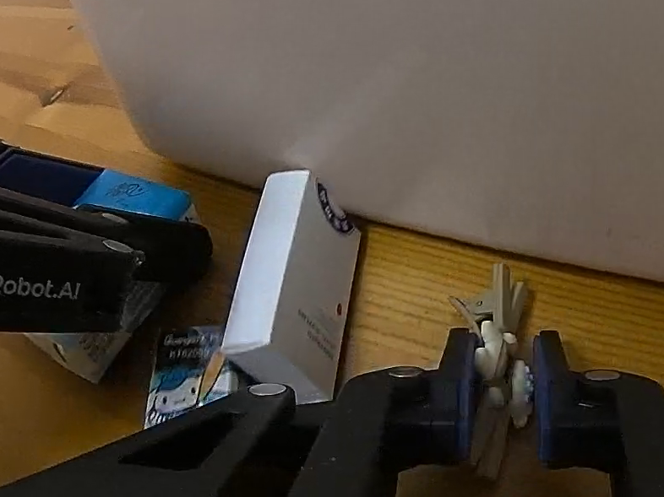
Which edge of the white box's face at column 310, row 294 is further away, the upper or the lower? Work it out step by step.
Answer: Normal (right, down, forward): (0.83, -0.24, -0.50)
Result: upper
